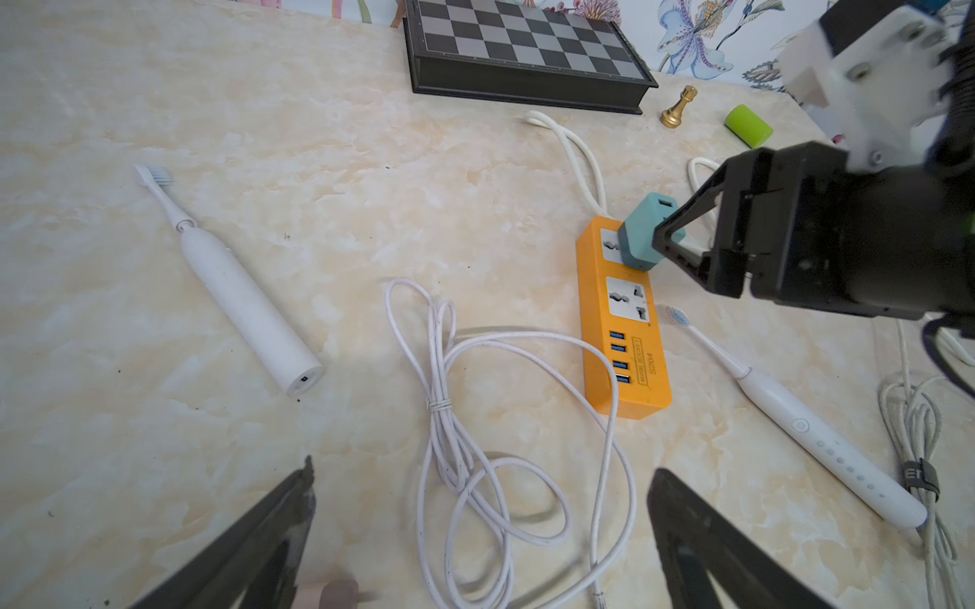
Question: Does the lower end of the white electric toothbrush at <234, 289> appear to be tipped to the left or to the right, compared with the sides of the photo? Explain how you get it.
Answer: Ends: lower <309, 387>; upper <138, 164>
Result: Right

